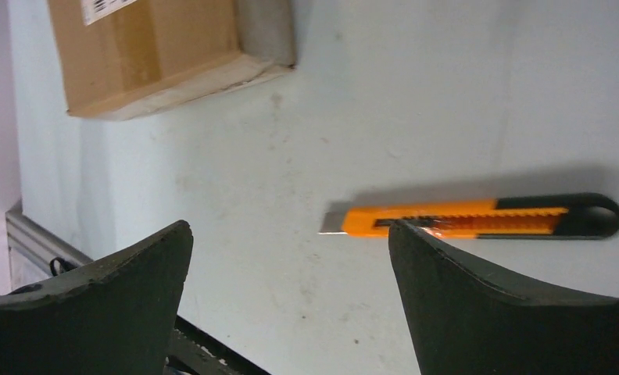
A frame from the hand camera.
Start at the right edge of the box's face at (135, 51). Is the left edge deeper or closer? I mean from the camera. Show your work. Normal (right, down, forward): x=-0.42, y=0.14, z=-0.90
Result: Deeper.
